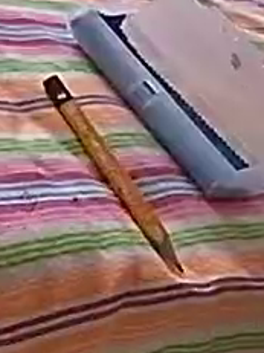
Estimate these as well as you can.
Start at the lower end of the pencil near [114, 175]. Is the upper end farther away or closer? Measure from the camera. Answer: Farther away
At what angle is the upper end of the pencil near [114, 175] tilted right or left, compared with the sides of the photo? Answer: 36 deg left
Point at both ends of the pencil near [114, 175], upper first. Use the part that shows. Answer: [45, 78] and [183, 272]
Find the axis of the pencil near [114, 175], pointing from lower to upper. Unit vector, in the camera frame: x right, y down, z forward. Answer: x=-0.51, y=-0.71, z=0.49
